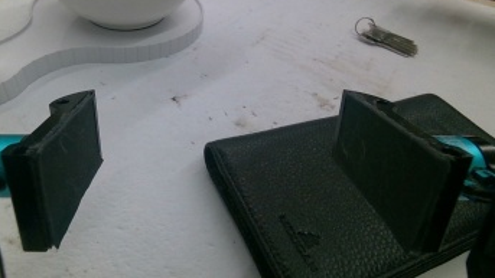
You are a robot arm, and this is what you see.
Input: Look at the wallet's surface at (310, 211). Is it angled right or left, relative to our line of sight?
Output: right
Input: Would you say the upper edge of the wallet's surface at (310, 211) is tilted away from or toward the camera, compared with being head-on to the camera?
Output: away from the camera
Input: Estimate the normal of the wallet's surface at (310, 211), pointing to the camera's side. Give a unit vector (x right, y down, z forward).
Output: [0.22, -0.67, -0.71]
